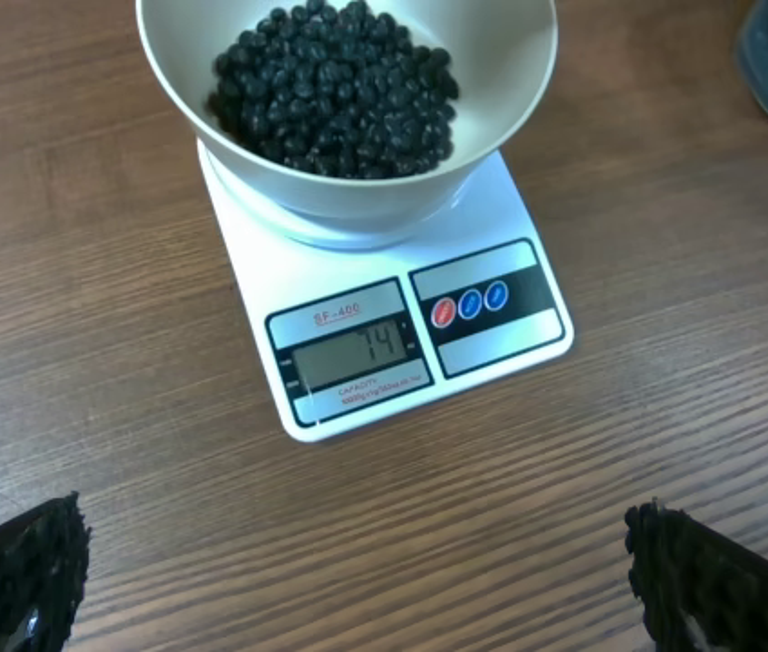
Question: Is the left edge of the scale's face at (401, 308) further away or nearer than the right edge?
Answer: nearer

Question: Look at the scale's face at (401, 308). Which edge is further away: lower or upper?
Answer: the upper edge

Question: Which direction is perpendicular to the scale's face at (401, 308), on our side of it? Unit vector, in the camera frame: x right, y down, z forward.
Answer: [0.16, -0.19, -0.97]

